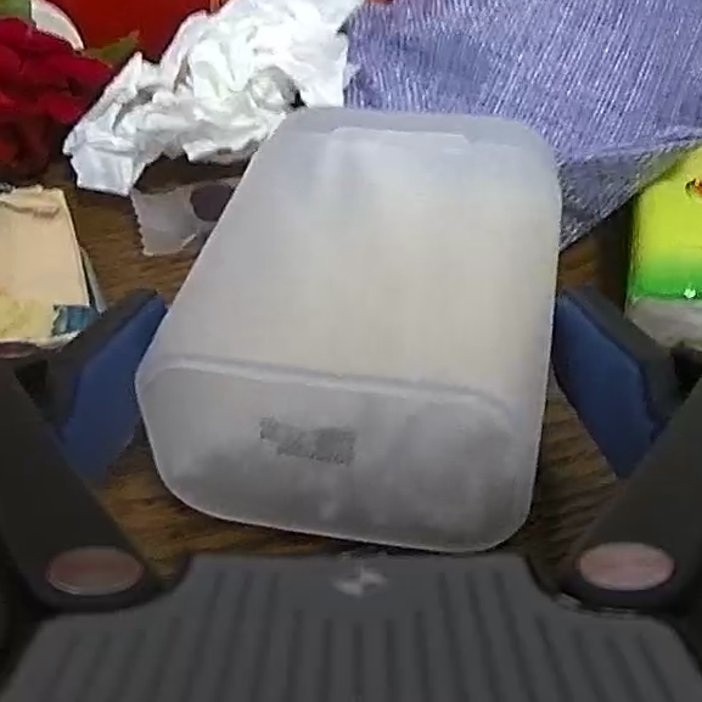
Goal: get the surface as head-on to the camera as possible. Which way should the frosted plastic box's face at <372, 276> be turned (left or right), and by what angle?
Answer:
turn it right by 1 degree
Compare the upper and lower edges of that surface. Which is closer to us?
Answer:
the lower edge
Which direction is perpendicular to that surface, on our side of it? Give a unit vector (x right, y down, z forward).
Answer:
[-0.02, -0.66, -0.75]
